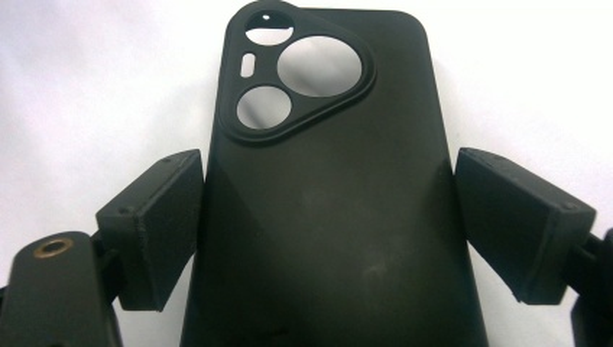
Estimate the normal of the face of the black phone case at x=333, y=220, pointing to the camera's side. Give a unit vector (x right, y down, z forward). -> [0.00, -0.39, -0.92]
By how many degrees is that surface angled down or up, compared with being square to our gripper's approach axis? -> Up by 41 degrees.
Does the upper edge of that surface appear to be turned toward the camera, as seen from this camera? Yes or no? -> No.
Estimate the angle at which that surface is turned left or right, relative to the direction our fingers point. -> Left by 1 degree.
